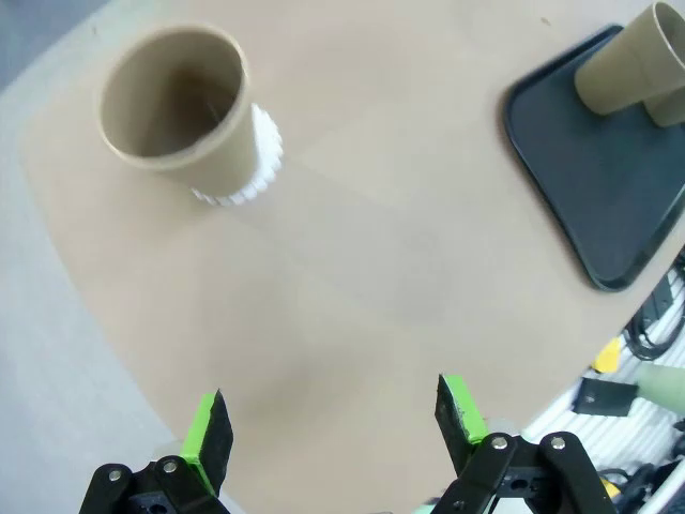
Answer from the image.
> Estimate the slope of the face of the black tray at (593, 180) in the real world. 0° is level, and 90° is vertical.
1 deg
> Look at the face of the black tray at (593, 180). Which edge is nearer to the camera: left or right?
the left edge
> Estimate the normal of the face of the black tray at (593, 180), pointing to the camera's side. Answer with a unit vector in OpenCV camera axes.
(0.14, -0.03, -0.99)
